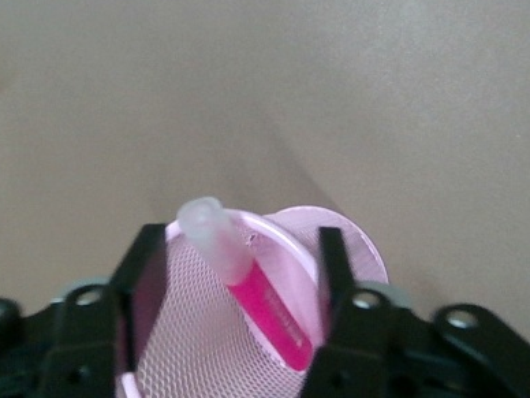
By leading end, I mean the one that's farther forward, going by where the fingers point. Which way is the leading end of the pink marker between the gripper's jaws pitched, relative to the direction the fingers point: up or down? Down.
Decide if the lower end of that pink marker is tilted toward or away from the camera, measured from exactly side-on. Away.
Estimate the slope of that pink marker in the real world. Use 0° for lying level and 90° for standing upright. 52 deg.
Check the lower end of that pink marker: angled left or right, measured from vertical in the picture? Right.
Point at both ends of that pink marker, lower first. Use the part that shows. column 306, row 367 and column 189, row 201
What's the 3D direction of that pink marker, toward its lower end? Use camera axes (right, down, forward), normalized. (0.33, 0.58, 0.75)
